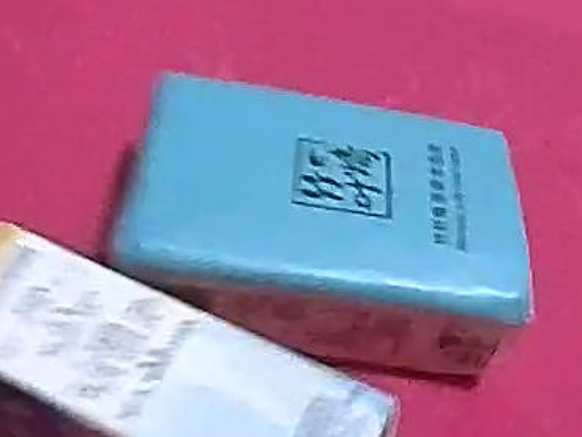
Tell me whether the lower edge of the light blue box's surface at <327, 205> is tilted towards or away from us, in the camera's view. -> Towards us
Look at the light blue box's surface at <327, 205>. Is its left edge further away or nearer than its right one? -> Nearer
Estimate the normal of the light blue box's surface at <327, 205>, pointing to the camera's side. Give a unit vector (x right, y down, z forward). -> (0.16, -0.66, -0.74)
